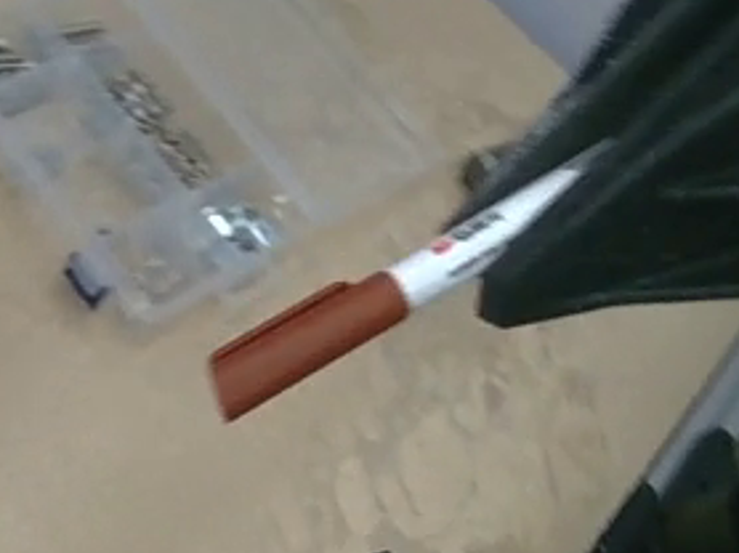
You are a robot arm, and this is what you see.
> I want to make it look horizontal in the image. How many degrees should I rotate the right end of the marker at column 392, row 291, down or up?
Turn it down by 30°
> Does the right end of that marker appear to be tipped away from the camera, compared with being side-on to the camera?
Yes
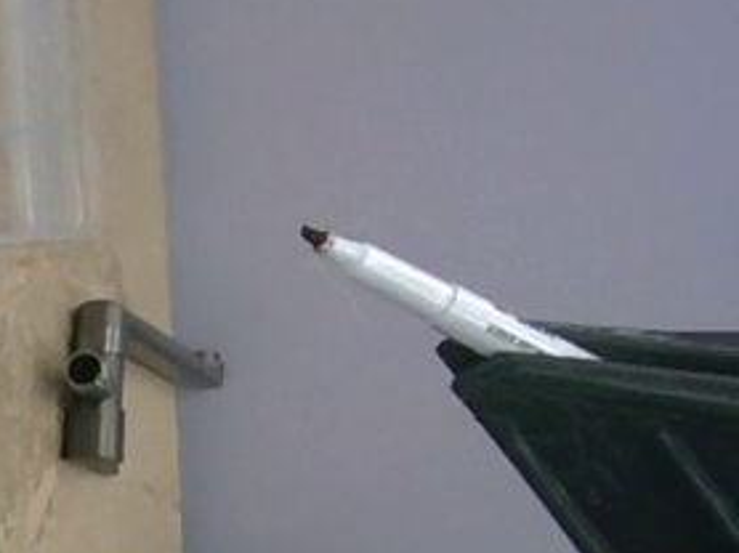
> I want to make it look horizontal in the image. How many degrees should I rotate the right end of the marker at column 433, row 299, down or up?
Turn it up by 26°
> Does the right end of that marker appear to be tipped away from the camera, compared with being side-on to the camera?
Yes
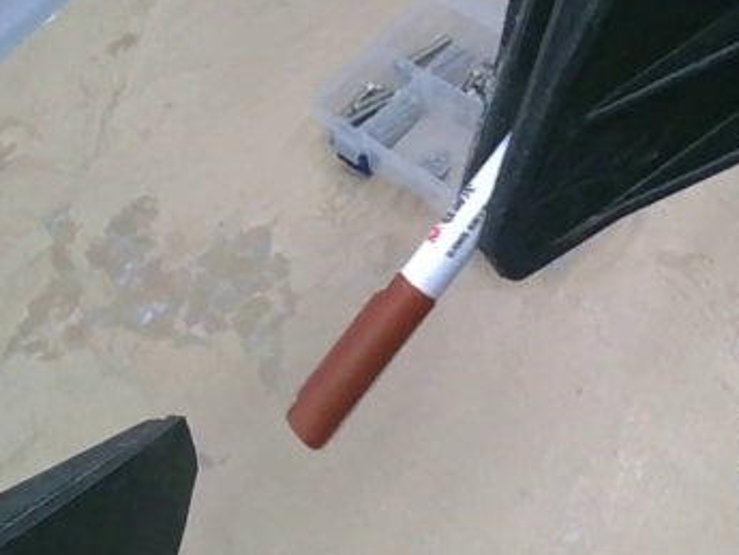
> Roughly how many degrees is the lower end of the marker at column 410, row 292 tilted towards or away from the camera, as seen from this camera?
Away by 8°
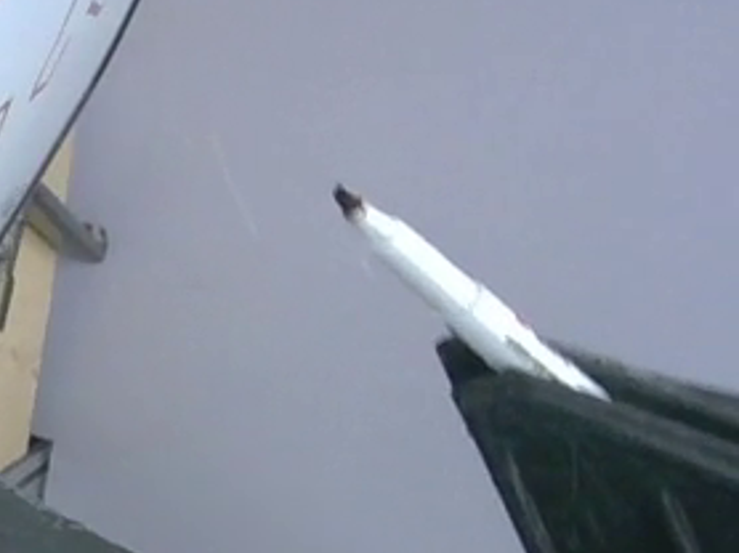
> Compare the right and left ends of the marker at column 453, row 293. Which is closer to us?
Left
